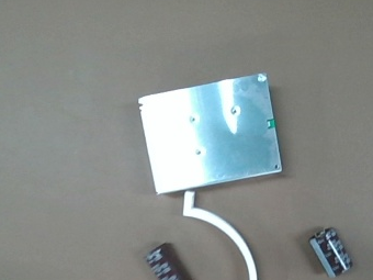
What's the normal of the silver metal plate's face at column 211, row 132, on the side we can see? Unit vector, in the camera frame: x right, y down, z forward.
x=-0.11, y=-0.12, z=-0.99
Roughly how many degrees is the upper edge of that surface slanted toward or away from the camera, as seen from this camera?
8° away
